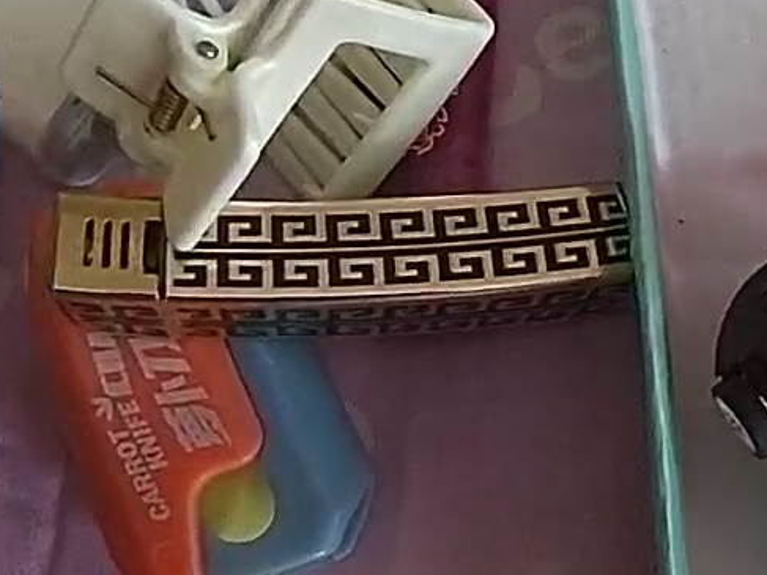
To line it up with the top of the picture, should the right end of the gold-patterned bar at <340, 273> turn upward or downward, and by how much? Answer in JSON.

{"turn": "down", "degrees": 2}

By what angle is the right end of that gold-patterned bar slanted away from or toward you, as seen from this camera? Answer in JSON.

{"direction": "away", "degrees": 2}

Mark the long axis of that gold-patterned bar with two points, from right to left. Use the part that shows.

<631, 249> and <49, 265>

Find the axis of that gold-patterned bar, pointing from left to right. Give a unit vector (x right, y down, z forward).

[1.00, -0.05, 0.08]

